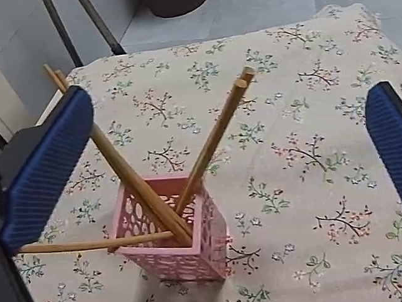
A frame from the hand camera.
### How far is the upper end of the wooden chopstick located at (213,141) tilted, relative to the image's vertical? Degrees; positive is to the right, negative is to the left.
26

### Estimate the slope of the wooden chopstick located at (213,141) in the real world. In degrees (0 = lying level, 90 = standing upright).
56°.

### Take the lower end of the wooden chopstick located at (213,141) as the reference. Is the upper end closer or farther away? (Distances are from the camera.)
Closer.

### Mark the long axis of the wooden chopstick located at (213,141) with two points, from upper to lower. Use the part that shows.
(249,67) and (177,213)

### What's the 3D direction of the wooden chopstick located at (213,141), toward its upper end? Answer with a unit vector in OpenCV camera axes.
[0.30, -0.64, -0.71]

